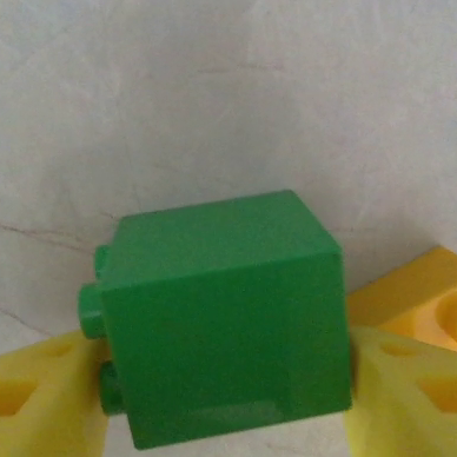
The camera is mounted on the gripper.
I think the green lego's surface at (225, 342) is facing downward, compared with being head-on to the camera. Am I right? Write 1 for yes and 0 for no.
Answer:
1
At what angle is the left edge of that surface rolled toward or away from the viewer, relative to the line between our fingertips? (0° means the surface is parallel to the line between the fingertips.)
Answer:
toward by 5 deg
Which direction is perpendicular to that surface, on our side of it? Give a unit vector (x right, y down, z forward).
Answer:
x=0.10, y=0.32, z=-0.94
